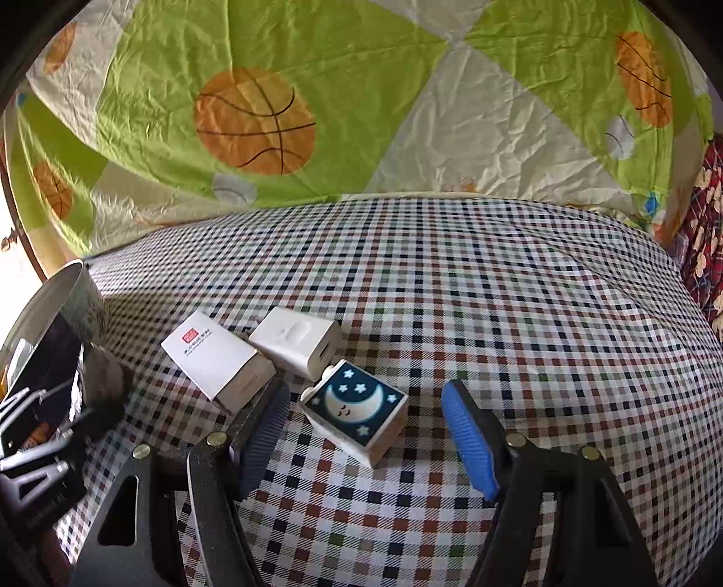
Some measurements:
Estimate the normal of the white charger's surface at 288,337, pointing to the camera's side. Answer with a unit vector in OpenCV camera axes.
(-0.10, -0.76, -0.65)
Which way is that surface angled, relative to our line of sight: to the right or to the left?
Left
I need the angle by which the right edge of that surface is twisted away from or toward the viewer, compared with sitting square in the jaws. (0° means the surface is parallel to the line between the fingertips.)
Toward by 6°
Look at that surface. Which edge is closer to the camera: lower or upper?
Lower
